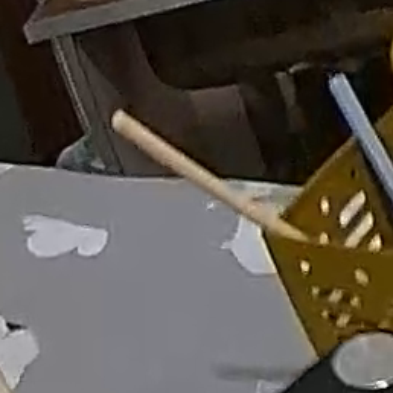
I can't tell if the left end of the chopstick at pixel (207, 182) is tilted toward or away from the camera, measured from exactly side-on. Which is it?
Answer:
toward
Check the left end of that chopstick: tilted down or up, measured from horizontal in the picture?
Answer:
up
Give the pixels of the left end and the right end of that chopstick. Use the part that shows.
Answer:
(112, 115) and (307, 243)
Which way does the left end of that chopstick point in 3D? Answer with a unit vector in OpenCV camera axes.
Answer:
(-0.79, -0.45, -0.41)
